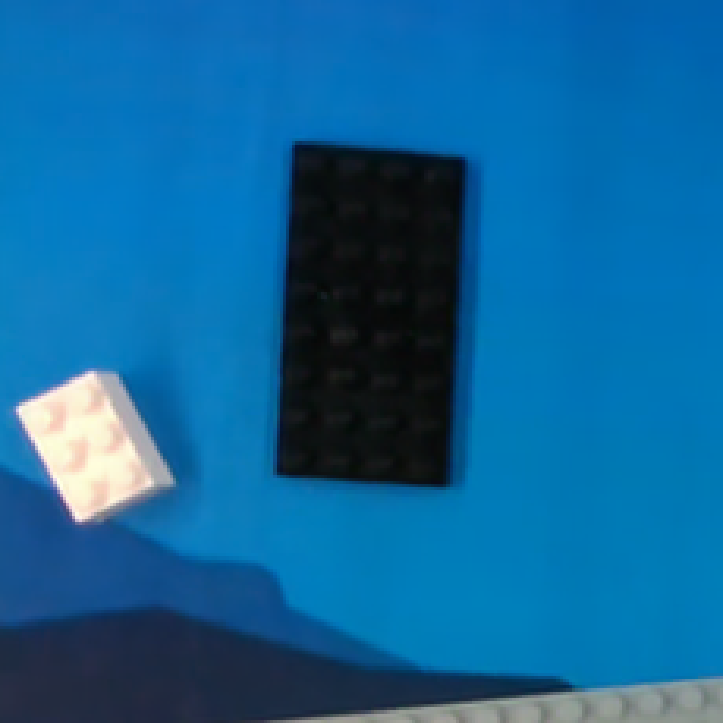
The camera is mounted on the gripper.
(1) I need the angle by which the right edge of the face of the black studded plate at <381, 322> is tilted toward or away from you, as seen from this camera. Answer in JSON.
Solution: {"direction": "toward", "degrees": 16}
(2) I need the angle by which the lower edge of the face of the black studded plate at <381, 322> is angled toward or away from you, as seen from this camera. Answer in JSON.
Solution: {"direction": "toward", "degrees": 5}
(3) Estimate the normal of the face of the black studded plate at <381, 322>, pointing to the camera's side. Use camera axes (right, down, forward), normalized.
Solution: [-0.29, -0.06, -0.96]
